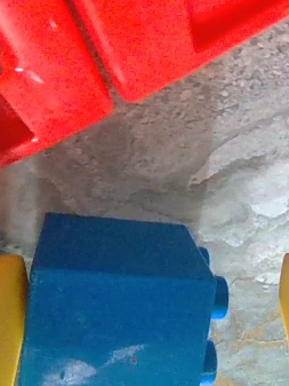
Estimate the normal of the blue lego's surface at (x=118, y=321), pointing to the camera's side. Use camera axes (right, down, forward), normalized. [0.13, 0.25, -0.96]
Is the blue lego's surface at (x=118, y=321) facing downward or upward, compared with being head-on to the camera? Downward
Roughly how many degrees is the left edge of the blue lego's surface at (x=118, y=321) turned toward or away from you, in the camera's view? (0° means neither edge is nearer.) Toward me by 5 deg
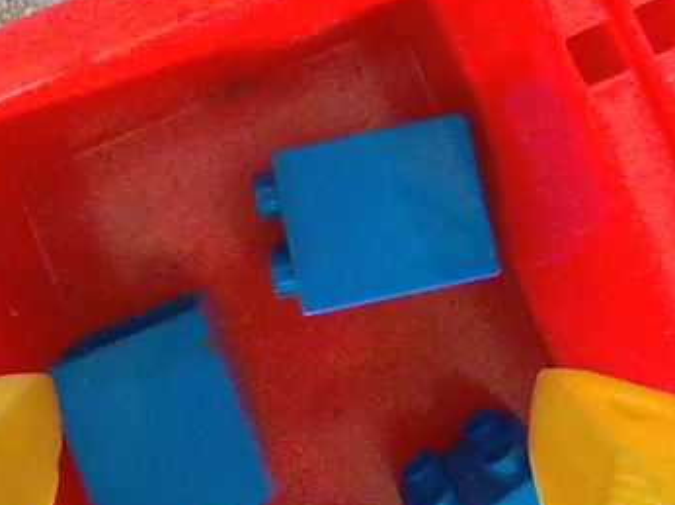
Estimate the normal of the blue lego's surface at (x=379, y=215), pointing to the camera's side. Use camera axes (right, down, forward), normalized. [0.05, 0.11, -0.99]
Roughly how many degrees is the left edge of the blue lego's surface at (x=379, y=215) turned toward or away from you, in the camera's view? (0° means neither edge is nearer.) Toward me by 6 deg
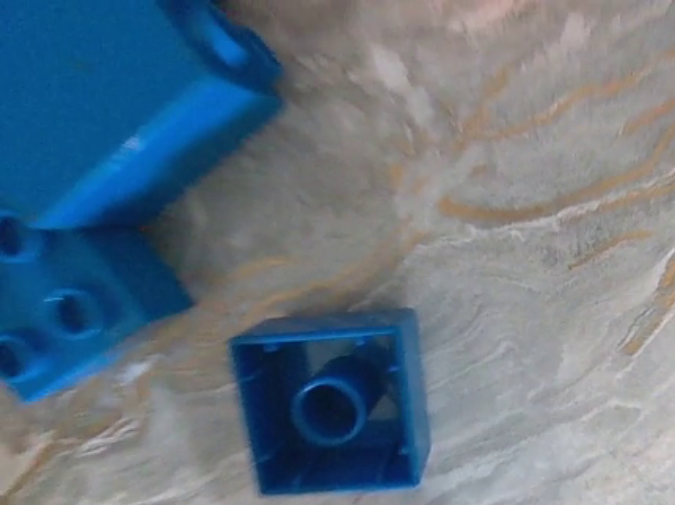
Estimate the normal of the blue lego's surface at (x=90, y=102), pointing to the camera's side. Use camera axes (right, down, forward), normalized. [-0.25, 0.09, -0.96]
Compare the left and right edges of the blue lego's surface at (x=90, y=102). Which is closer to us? The right edge
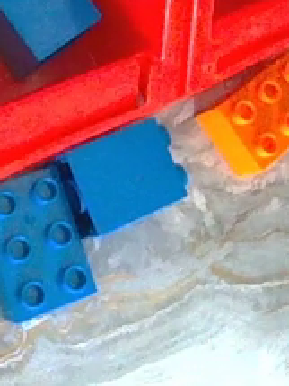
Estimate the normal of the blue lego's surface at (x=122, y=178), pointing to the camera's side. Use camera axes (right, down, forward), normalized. [0.40, -0.11, -0.91]
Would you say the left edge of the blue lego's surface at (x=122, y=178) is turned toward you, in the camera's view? Yes
